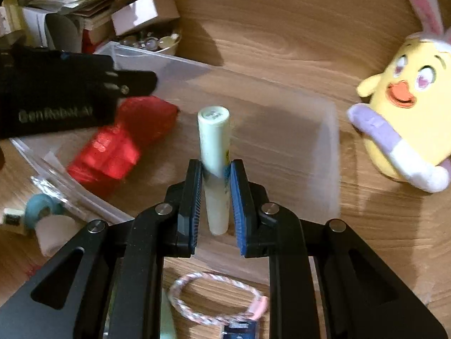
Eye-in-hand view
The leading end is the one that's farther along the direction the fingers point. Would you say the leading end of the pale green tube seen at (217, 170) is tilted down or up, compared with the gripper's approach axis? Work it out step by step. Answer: Ends: lower (219, 235); upper (214, 105)
Axis, upper to lower (right, down, forward): (0.00, 0.67, 0.74)
Fingers: (-0.05, -0.49, 0.87)
Result: Down.
